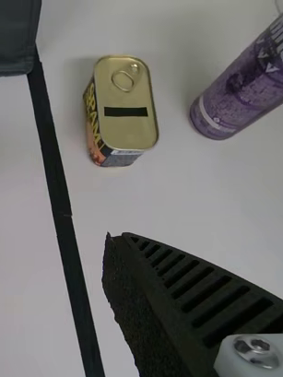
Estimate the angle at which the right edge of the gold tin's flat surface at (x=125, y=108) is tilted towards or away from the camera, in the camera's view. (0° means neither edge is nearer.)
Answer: Away by 21°.
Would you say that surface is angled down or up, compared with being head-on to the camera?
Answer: Up.
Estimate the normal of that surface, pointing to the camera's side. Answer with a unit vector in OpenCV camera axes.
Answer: x=0.37, y=-0.30, z=-0.88
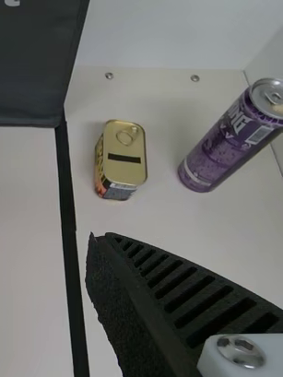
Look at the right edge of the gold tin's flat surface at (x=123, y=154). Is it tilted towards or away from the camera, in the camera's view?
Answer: Away.
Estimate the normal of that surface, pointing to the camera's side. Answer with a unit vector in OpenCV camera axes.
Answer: x=0.33, y=-0.48, z=-0.82
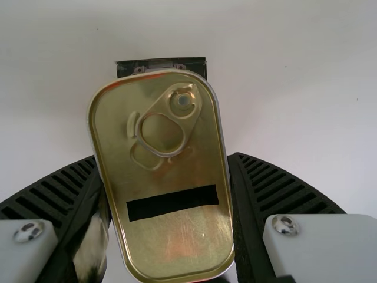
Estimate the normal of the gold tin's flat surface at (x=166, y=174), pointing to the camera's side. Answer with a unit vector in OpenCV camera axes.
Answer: x=0.07, y=0.15, z=-0.99
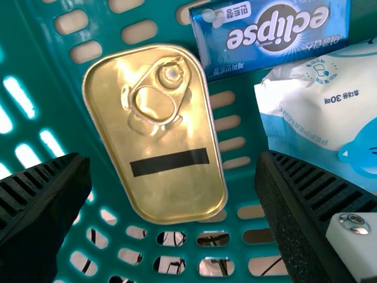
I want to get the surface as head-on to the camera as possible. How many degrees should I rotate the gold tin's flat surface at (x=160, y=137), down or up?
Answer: Turn it up by 27°.
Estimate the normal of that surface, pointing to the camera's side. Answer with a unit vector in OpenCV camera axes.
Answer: x=-0.03, y=0.47, z=-0.88
